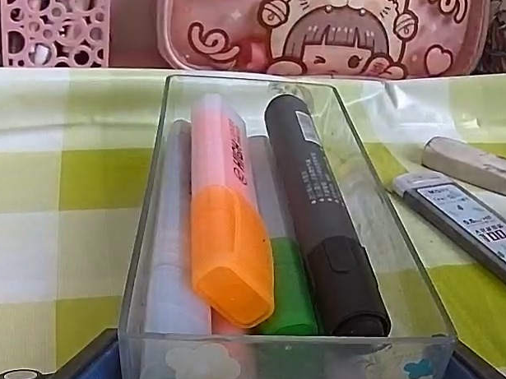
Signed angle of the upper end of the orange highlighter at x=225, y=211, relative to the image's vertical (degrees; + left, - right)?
7
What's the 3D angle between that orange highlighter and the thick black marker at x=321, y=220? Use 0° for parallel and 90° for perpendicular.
1°
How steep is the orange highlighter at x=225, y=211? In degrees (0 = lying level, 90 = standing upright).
2°
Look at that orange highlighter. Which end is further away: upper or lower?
the upper end
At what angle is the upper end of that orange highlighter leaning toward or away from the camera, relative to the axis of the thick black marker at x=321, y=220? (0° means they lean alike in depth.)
1° away from the camera
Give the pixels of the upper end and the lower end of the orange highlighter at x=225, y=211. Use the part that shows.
x=212, y=93 and x=240, y=329
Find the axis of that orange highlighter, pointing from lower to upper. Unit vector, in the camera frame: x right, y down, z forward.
x=-0.10, y=-0.54, z=0.84
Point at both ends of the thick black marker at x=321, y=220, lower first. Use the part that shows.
x=364, y=344 and x=276, y=96
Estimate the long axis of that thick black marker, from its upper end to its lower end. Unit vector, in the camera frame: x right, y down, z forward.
x=0.12, y=0.54, z=-0.83
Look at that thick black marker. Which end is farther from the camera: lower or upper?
the upper end
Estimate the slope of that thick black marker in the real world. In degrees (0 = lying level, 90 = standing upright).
3°
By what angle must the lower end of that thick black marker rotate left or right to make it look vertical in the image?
turn it 19° left
